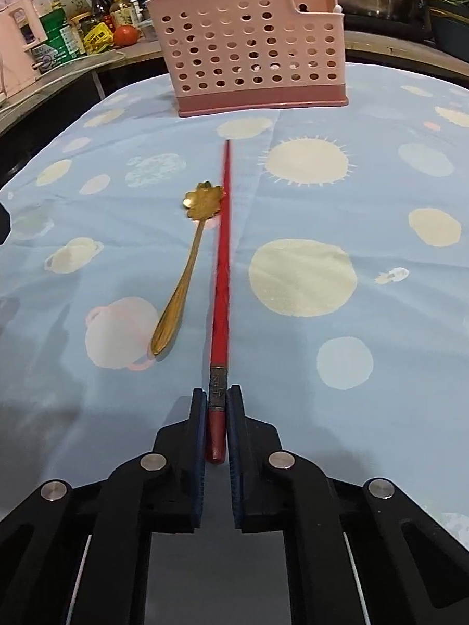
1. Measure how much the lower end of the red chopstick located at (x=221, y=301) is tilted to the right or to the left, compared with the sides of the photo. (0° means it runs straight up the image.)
2° left
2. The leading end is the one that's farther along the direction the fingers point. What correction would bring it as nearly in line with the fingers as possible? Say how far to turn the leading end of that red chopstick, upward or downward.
turn it 42° down
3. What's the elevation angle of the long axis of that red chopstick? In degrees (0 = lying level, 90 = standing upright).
1°
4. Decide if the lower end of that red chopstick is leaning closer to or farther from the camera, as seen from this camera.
closer
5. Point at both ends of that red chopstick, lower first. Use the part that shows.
(x=215, y=463) and (x=227, y=140)
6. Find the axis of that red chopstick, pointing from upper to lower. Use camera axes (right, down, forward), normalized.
(-0.01, 0.82, -0.57)
